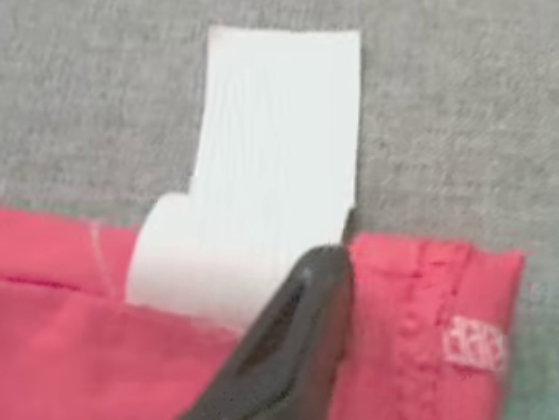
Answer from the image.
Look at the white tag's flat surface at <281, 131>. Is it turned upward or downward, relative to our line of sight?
Up

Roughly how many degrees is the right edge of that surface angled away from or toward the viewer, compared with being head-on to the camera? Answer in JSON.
{"direction": "toward", "degrees": 9}

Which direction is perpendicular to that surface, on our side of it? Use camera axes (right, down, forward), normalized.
[-0.14, -0.44, -0.89]

